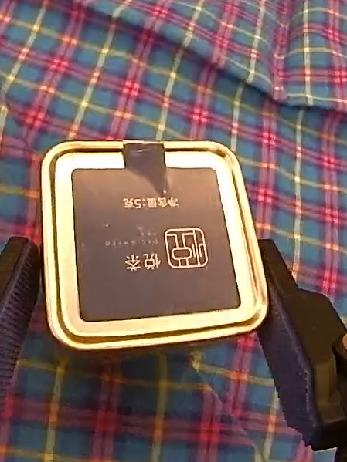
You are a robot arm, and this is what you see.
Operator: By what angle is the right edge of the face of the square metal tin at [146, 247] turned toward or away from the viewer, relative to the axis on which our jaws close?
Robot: Away from the viewer by 5°
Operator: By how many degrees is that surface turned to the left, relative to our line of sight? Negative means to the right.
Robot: -7
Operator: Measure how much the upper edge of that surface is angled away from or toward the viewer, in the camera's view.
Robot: Away from the viewer by 19°
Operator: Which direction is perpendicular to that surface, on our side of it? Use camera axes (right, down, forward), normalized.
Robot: (0.16, -0.35, -0.92)
